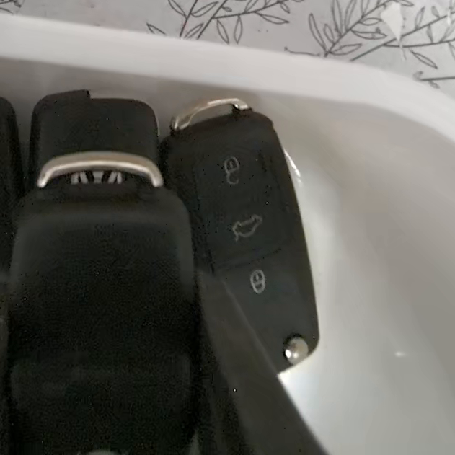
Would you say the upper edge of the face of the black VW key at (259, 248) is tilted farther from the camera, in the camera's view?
No
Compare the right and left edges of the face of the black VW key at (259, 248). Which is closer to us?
Left
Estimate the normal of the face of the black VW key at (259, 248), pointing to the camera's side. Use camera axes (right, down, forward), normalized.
x=0.44, y=0.34, z=-0.84
